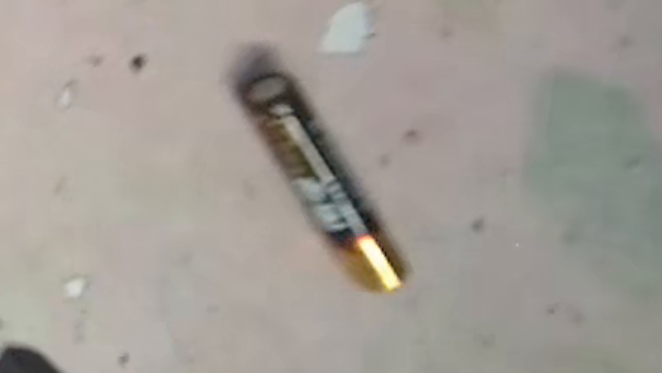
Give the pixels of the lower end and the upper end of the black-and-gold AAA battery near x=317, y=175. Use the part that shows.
x=389, y=292 and x=253, y=69
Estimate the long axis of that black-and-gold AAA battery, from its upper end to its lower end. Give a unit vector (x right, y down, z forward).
[0.38, 0.74, 0.55]
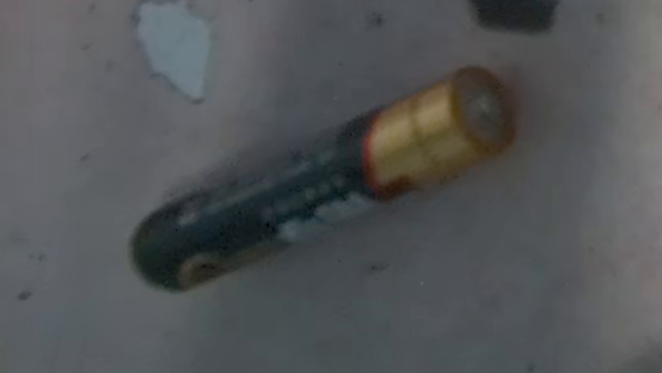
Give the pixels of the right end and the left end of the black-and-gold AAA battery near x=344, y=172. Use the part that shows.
x=511, y=96 and x=133, y=267
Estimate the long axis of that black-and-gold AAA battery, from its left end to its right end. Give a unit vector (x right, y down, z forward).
[0.67, -0.29, -0.69]
